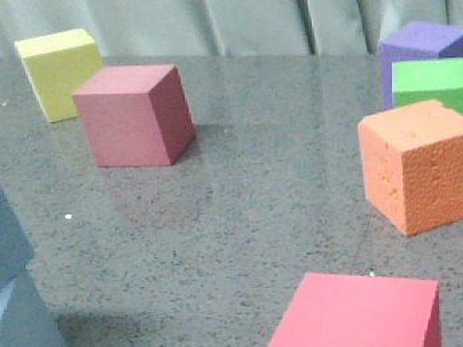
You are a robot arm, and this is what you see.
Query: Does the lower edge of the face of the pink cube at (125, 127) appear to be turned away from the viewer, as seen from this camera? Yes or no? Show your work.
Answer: Normal (right, down, forward): [-0.28, 0.47, -0.84]
Result: Yes
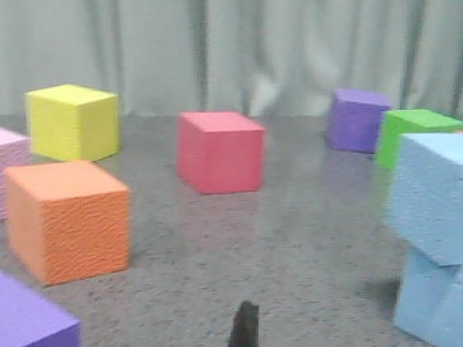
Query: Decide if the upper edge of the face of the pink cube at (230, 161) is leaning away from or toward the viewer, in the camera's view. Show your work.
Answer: Normal (right, down, forward): [0.43, 0.33, -0.84]
Result: Toward the viewer
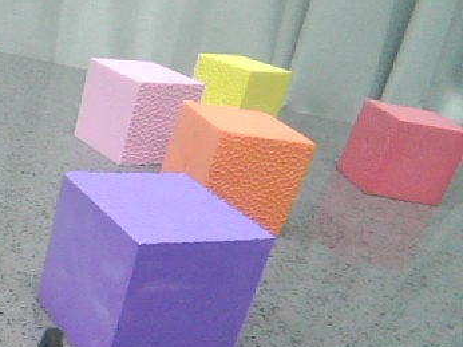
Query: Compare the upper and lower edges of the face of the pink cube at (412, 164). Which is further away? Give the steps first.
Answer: Normal (right, down, forward): [0.23, 0.36, -0.90]
Result: The lower edge
